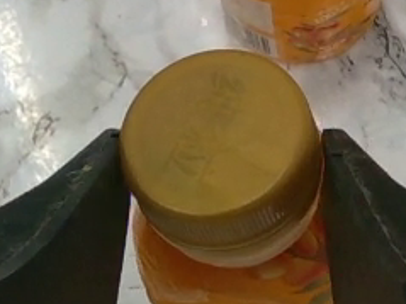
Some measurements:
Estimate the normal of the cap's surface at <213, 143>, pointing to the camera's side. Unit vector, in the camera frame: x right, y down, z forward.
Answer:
x=-0.18, y=-0.43, z=-0.88
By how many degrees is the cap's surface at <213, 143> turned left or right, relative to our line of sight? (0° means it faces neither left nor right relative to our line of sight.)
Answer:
left by 11 degrees
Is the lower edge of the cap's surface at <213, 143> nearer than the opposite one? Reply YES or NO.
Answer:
YES
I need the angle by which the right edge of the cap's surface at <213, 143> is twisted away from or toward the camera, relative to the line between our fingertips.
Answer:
toward by 6 degrees
